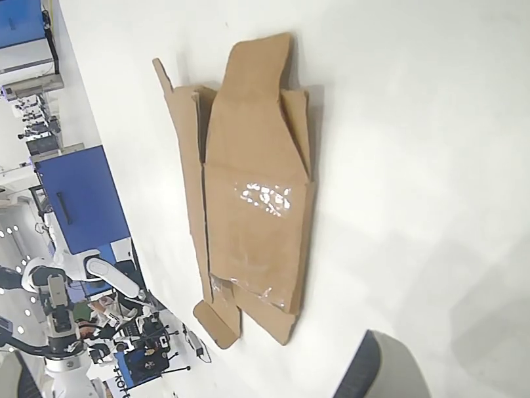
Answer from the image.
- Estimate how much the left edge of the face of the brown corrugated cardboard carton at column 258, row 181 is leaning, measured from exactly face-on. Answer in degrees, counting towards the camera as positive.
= -51
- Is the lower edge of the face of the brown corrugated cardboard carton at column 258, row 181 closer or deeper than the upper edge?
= deeper
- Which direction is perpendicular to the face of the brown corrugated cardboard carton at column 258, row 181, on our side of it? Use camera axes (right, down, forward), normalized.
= [-0.76, 0.15, -0.64]
